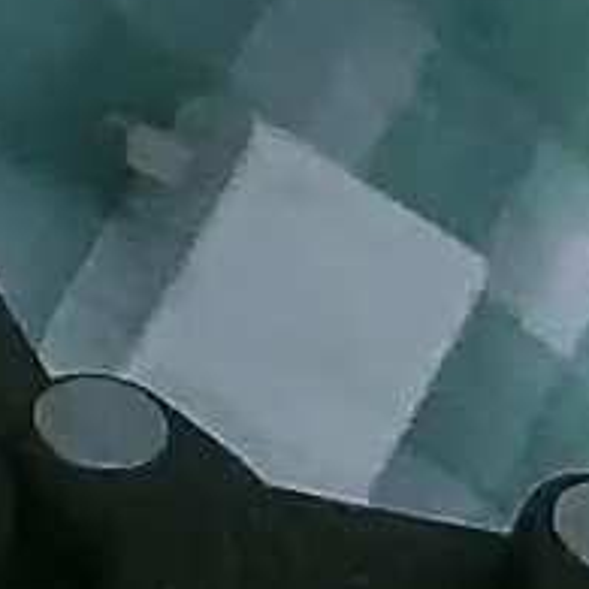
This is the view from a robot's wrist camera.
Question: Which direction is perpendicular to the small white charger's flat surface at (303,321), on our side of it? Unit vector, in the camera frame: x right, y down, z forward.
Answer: x=0.51, y=0.24, z=-0.82

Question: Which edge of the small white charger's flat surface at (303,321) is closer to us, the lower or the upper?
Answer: the upper edge

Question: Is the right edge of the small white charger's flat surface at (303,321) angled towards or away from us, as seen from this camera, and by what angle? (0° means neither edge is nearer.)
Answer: away from us by 32°

